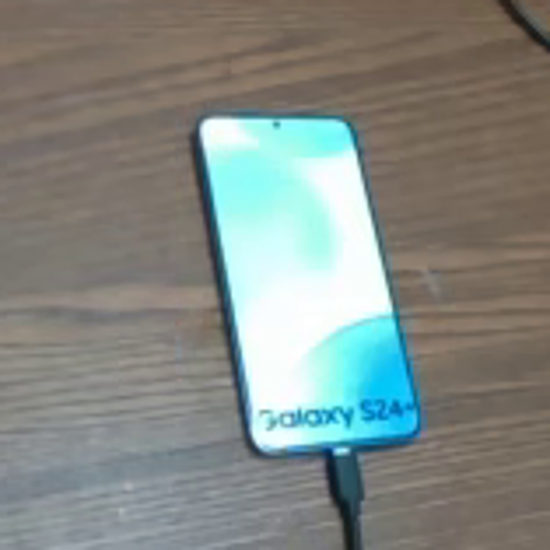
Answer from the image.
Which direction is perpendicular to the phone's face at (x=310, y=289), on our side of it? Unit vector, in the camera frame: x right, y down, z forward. [0.26, -0.45, -0.86]
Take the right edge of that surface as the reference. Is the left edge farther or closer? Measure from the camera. Closer.
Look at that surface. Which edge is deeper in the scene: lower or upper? Upper.
